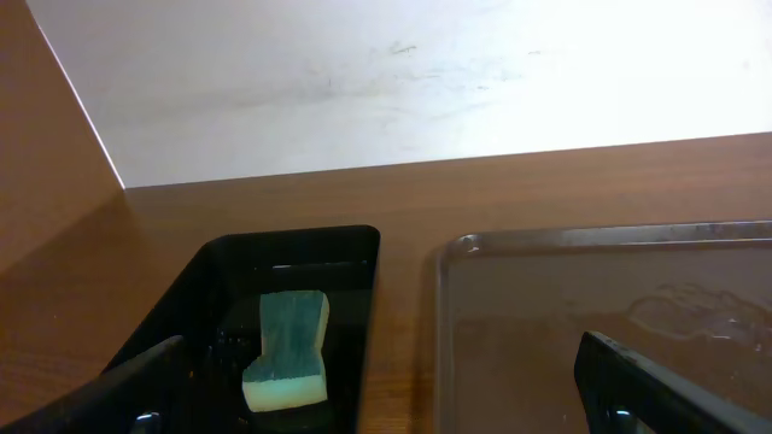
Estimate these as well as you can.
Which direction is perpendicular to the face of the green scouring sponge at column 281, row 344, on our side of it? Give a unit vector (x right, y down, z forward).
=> [-0.09, -0.87, -0.49]
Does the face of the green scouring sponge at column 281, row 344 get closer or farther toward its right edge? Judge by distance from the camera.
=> closer
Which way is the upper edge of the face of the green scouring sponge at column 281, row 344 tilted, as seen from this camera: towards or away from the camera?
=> away
